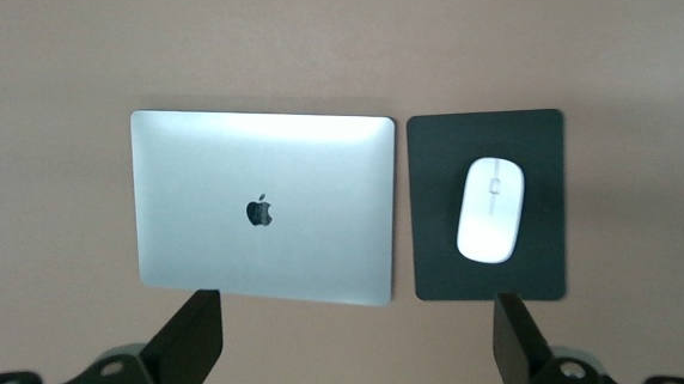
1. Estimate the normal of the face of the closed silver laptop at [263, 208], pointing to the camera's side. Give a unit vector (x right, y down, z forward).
x=-0.21, y=0.24, z=-0.95
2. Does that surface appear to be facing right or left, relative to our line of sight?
Left.
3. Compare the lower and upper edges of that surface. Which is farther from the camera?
The lower edge.
